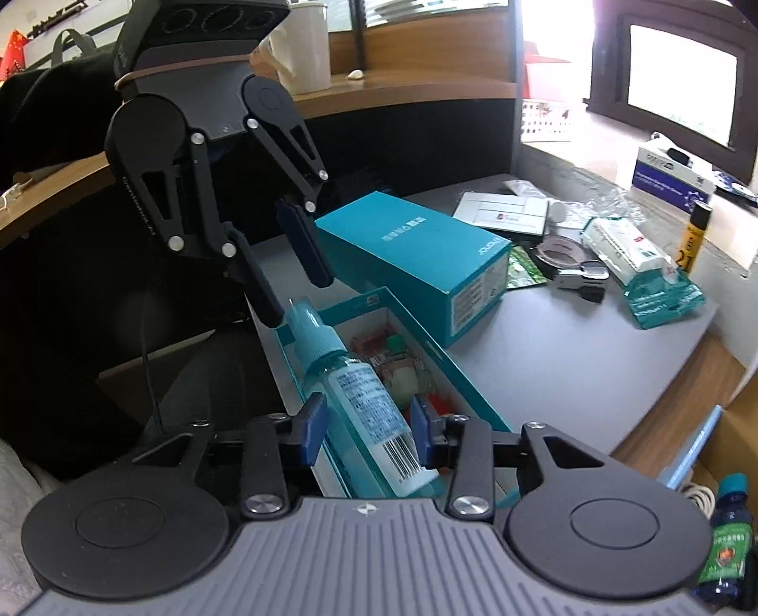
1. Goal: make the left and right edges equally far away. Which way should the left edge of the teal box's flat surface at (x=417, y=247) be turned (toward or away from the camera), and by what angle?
Turn it toward the camera by 5°
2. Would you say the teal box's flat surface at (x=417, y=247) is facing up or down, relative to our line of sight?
Up
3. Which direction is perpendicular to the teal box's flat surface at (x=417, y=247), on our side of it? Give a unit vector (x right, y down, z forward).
[-0.12, -0.72, -0.68]
